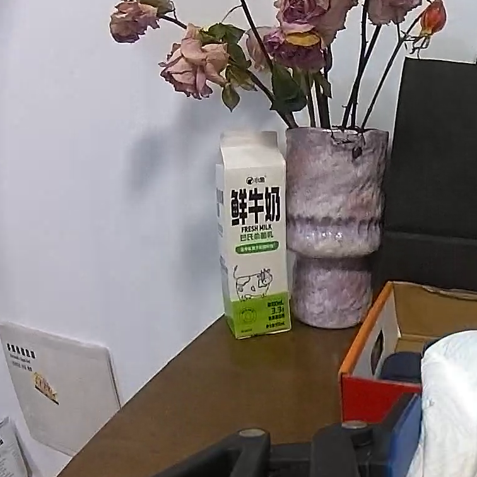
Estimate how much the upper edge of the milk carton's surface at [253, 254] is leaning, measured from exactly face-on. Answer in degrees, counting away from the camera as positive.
-13
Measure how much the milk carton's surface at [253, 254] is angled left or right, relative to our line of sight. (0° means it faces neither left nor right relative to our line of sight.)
right by 13 deg
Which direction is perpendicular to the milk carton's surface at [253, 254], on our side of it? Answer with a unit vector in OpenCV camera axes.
x=0.18, y=0.19, z=-0.96
